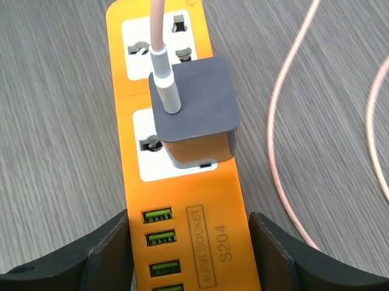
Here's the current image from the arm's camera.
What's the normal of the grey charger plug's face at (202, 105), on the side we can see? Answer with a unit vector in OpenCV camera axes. [-0.06, -0.32, -0.95]
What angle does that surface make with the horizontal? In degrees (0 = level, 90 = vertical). 3 degrees.
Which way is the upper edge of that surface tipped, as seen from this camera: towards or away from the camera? Away.
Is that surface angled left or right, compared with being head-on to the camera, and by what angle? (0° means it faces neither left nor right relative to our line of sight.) 2 degrees left.
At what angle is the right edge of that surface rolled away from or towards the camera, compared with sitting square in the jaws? 2 degrees towards.
